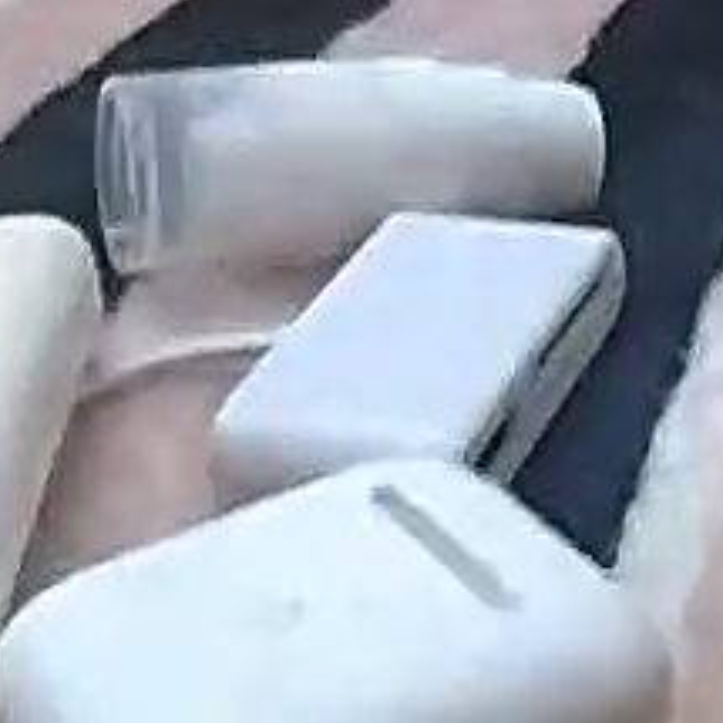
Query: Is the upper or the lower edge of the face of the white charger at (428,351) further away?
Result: The upper edge
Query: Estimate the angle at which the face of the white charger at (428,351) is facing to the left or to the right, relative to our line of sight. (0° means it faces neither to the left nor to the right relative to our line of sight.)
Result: To the left by 5 degrees
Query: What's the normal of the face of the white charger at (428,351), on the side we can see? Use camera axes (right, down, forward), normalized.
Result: (-0.06, -0.86, -0.51)
